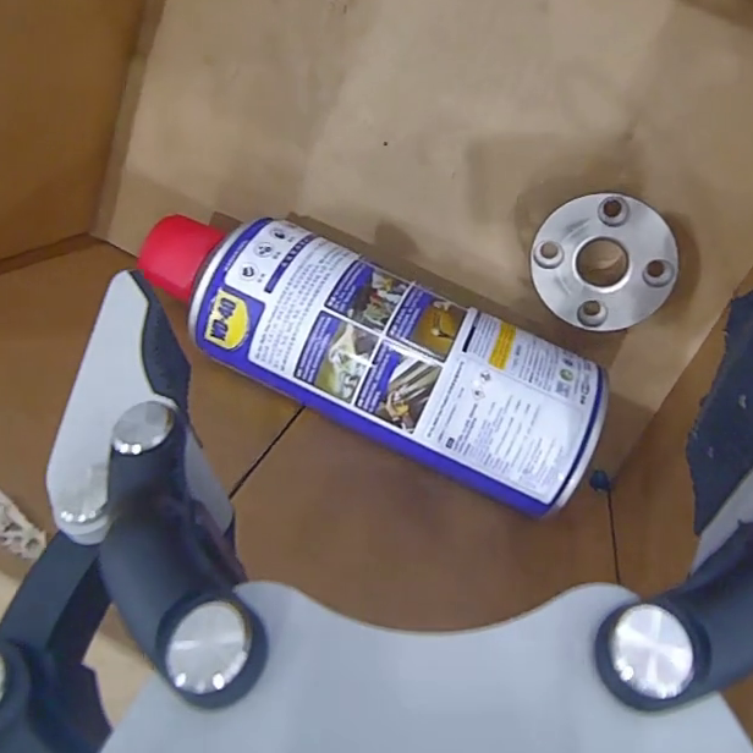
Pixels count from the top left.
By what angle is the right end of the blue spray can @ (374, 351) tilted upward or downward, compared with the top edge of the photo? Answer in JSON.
{"direction": "down", "degrees": 27}
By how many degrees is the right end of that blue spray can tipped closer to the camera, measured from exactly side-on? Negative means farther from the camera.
7
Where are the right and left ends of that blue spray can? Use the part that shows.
(591, 462) and (150, 233)
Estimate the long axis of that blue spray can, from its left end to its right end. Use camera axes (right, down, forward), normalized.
[0.88, 0.46, -0.09]
